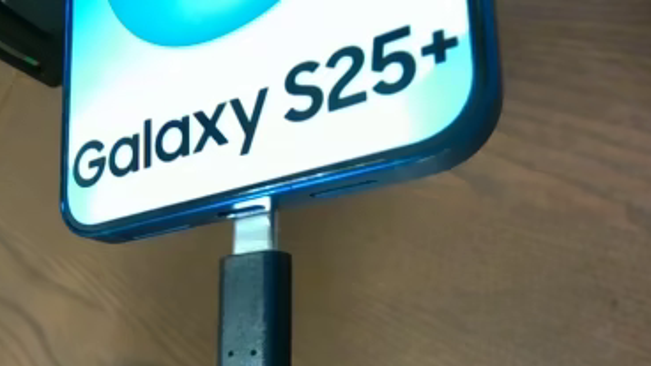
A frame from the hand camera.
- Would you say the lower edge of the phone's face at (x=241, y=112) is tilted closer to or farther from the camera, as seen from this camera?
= Closer to the camera.
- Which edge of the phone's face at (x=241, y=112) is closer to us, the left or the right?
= The right edge.
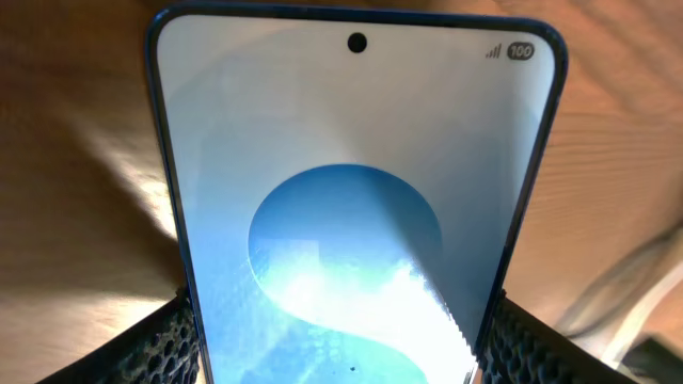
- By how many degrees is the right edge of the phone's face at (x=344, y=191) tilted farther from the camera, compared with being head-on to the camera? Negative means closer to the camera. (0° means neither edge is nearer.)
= 1
